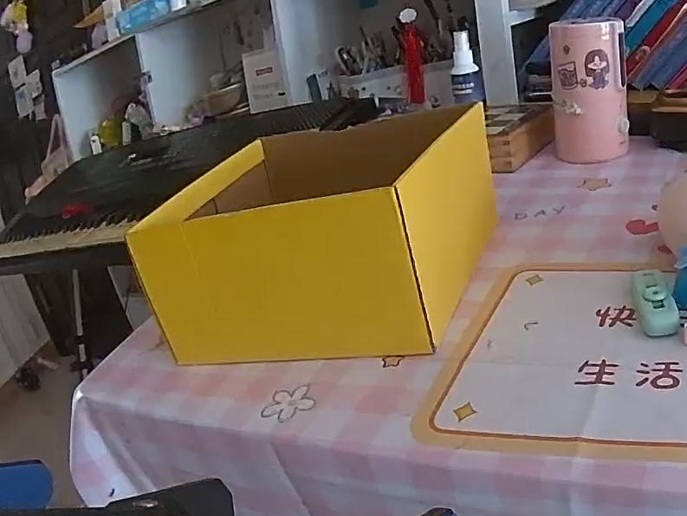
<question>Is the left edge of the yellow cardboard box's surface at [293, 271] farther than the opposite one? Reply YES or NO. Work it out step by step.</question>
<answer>Normal (right, down, forward): x=-0.38, y=0.46, z=-0.80
Result: YES</answer>
